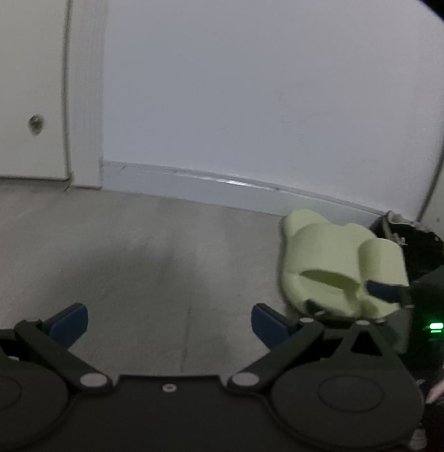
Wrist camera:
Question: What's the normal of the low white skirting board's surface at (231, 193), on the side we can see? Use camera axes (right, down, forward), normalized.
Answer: (0.04, 0.47, -0.88)

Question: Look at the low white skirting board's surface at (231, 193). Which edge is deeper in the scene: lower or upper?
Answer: lower

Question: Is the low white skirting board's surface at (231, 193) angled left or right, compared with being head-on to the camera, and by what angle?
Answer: 5° right

